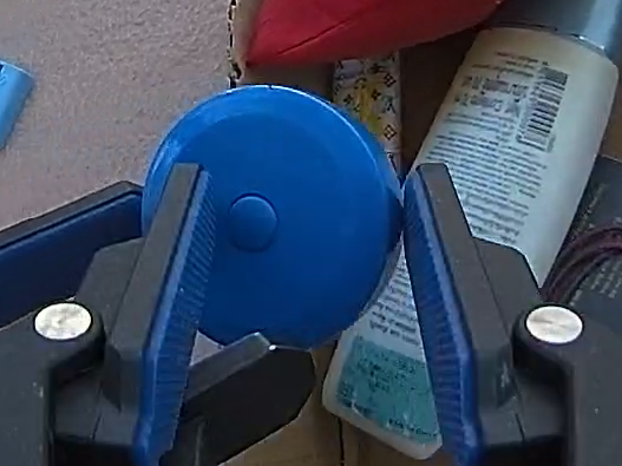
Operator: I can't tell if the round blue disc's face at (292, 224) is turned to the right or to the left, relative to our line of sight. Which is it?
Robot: Left
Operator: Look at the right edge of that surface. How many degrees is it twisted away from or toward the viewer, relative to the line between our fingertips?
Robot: Toward by 9°
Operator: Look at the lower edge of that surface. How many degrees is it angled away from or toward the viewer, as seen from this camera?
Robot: Away by 7°
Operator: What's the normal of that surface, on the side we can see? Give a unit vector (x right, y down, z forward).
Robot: (-0.14, 0.13, -0.98)
